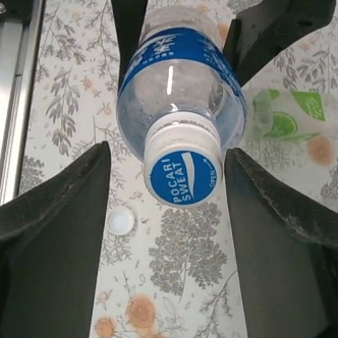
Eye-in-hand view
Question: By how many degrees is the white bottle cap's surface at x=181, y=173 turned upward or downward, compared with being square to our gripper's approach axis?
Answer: 25° up.

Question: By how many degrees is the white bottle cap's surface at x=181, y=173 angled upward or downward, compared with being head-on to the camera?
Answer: 35° down.

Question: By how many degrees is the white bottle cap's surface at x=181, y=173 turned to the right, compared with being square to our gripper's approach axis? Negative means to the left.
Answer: 1

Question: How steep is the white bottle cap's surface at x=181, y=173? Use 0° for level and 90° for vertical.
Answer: 49°.

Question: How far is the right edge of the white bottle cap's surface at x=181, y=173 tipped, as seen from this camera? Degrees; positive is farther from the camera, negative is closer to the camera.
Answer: 2

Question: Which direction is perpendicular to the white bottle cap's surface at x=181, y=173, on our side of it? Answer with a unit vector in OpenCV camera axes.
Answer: (0.00, 0.56, -0.83)

